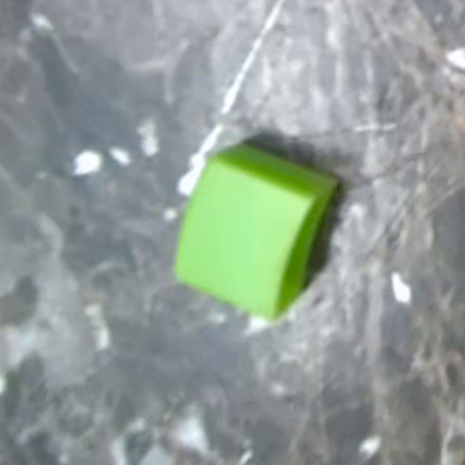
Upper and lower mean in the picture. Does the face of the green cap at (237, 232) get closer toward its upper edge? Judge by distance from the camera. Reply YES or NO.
YES

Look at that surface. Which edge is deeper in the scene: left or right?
left

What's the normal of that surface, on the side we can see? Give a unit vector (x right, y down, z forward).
(-0.51, 0.30, -0.81)

